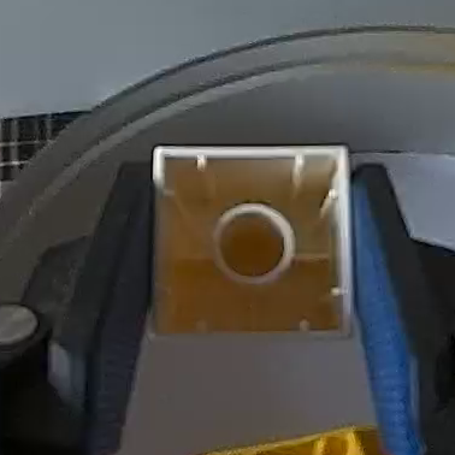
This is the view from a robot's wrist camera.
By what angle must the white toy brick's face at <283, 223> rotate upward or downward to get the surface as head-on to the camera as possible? Turn it 5° down.
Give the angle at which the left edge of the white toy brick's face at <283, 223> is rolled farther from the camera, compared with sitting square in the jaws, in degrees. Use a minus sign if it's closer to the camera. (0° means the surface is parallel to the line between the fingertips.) 2
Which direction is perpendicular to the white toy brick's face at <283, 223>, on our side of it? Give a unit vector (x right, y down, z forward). x=-0.05, y=-0.09, z=-1.00
